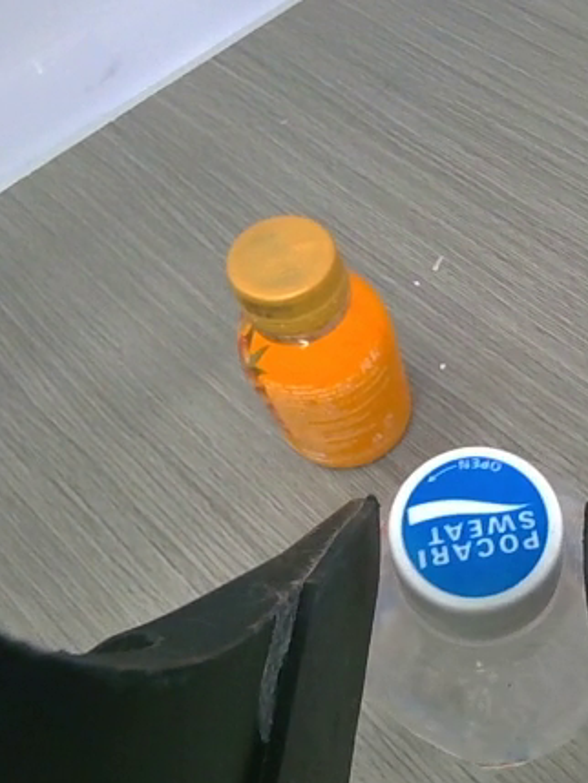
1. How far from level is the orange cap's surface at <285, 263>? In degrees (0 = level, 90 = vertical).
3°
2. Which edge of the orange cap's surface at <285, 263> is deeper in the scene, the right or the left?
the left edge
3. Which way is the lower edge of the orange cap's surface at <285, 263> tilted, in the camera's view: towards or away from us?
towards us
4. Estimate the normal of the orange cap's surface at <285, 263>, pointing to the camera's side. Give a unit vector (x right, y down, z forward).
[-0.27, -0.47, -0.84]
